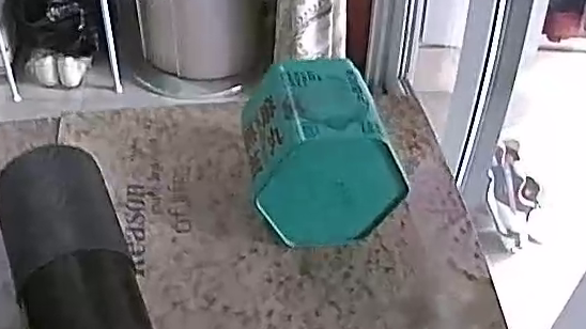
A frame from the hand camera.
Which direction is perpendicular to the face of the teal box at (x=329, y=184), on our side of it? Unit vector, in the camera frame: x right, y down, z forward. [0.19, 0.66, -0.73]
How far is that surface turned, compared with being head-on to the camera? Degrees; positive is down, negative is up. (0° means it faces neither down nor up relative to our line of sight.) 44
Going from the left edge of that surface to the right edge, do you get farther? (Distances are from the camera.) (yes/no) Yes
